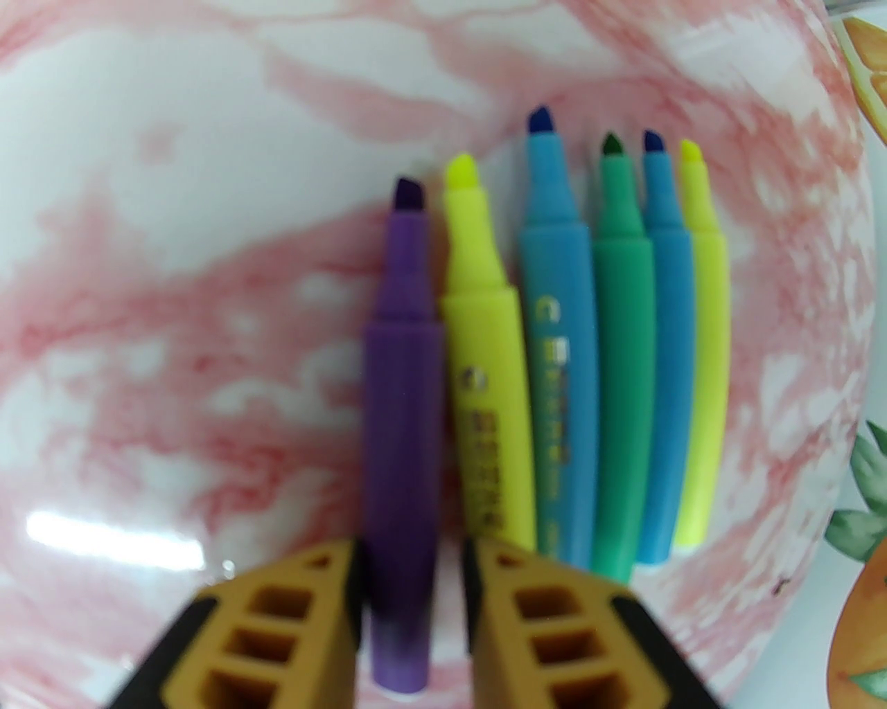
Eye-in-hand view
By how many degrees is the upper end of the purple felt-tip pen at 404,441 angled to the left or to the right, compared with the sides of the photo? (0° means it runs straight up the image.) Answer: to the right by 1°
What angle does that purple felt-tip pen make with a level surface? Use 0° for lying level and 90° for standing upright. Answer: 4°
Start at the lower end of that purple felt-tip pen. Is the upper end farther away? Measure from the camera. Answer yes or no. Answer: no
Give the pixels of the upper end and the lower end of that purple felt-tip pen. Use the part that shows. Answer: 411,179 and 398,693
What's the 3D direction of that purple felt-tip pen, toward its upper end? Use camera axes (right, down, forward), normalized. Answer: (0.03, -1.00, -0.09)
